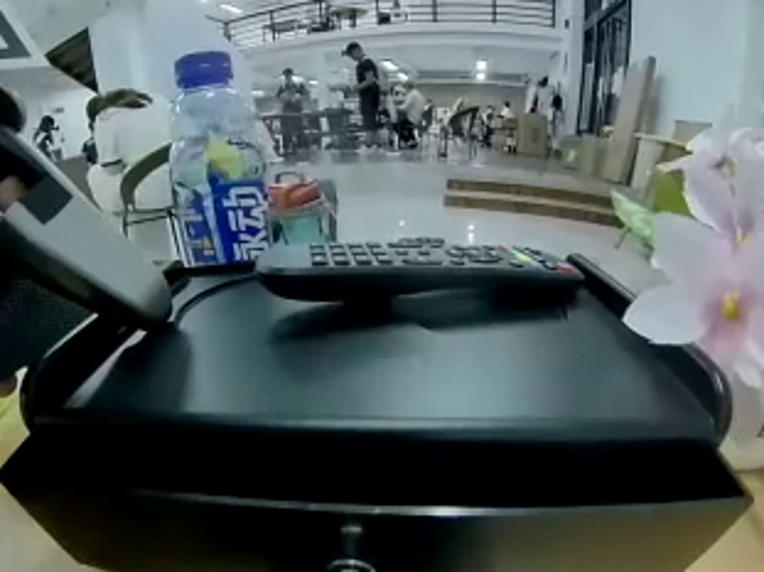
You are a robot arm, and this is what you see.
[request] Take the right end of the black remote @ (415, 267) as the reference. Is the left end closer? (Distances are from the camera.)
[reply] yes
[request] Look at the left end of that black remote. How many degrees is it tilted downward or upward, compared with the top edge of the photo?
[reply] 1 degree down
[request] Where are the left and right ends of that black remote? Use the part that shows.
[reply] (257, 276) and (581, 271)
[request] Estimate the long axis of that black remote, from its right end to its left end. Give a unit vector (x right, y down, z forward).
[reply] [-0.98, 0.04, -0.19]
